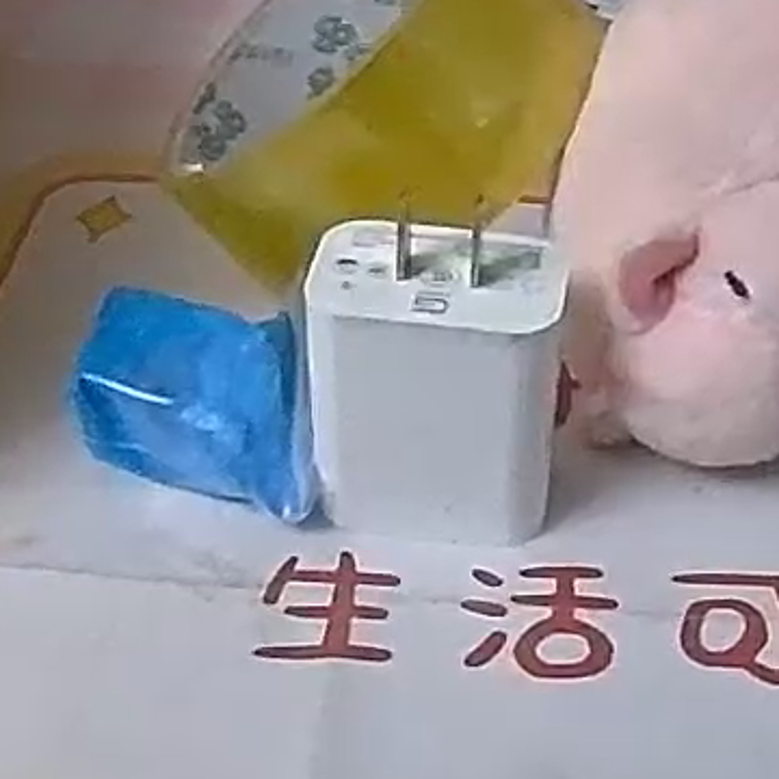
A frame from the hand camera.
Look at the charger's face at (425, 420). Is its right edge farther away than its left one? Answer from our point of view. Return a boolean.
false
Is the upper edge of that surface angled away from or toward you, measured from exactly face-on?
toward
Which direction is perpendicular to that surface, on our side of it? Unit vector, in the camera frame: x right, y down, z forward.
x=-0.18, y=0.63, z=-0.76
